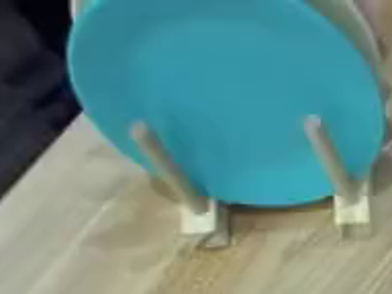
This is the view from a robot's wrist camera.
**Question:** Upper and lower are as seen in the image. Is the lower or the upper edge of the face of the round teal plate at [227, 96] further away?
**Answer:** lower

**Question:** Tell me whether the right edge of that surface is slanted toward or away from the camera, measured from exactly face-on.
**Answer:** toward

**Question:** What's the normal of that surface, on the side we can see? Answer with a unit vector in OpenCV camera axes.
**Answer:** [-0.16, 0.70, -0.70]

